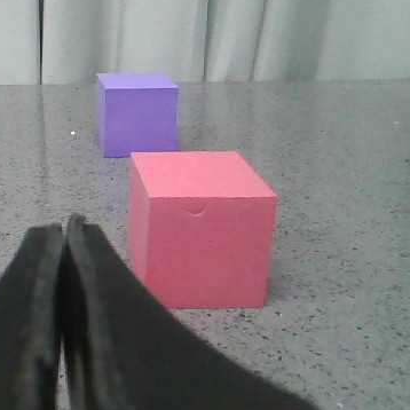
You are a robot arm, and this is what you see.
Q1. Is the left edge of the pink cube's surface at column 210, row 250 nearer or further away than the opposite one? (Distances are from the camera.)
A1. Nearer

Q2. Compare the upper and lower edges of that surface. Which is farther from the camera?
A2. Lower

